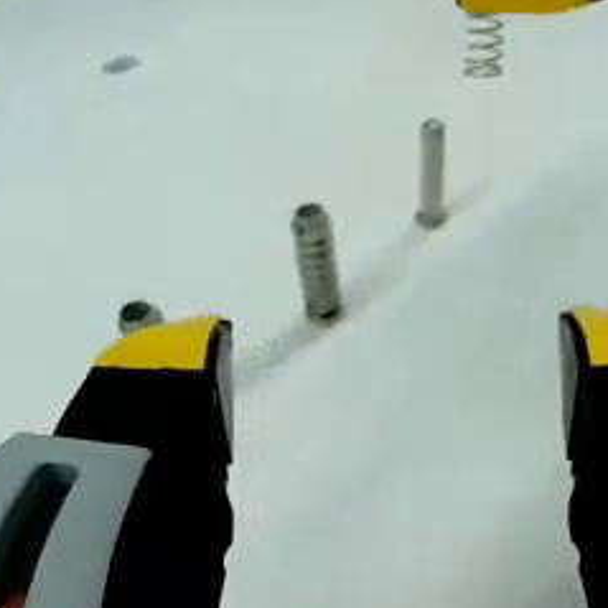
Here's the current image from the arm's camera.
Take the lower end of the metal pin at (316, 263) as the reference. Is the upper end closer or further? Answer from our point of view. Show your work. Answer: Ends: upper (308, 204); lower (325, 321)
Axis, lower to upper (right, down, forward): x=-0.11, y=-0.67, z=-0.74
Result: Closer
